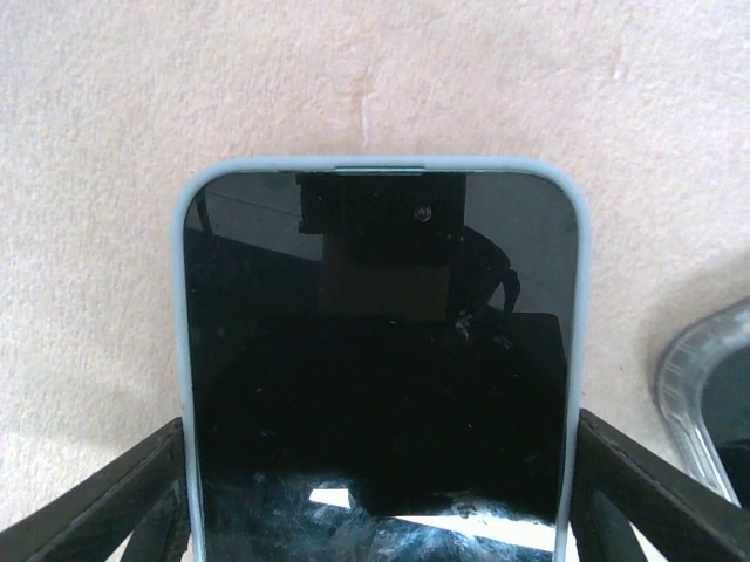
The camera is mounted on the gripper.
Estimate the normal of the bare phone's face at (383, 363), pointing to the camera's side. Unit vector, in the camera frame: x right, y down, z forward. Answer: (-0.01, 0.13, -0.99)
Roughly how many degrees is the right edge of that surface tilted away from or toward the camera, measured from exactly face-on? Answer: 1° away
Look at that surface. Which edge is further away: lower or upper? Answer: lower
